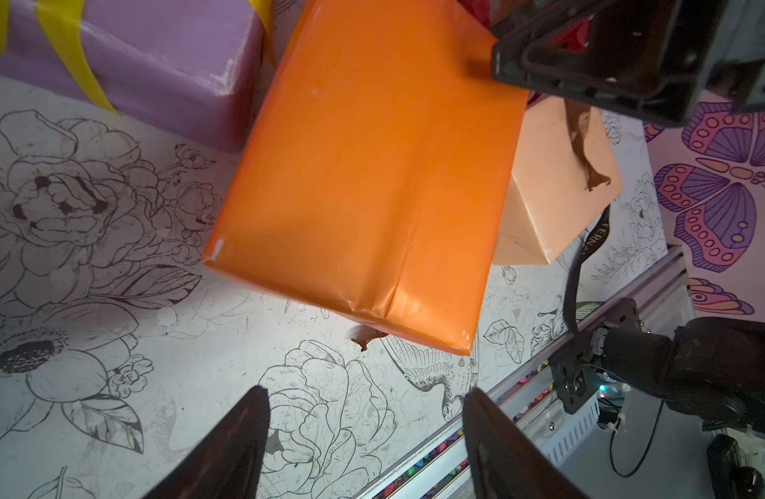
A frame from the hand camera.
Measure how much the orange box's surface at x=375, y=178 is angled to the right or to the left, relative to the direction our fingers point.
28 deg to the right
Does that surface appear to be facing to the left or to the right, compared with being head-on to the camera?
to the right
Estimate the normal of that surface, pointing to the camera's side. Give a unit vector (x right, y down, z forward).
[0.46, -0.05, -0.89]
